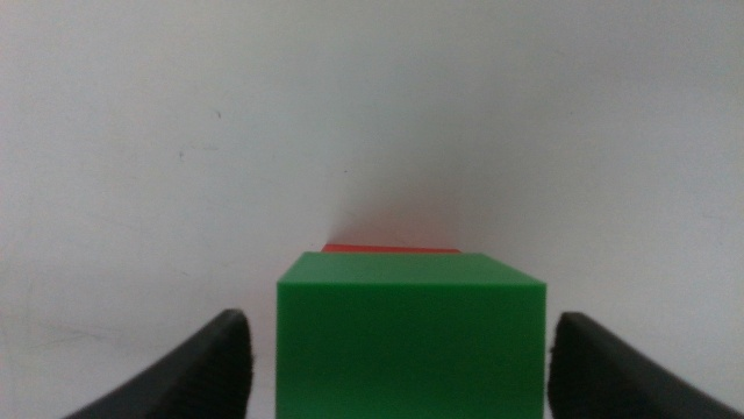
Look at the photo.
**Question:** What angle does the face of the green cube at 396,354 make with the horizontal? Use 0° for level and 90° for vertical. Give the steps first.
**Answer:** Normal (right, down, forward): x=0.07, y=-0.02, z=-1.00
Up: x=0.06, y=-0.02, z=-1.00
Result: 1°

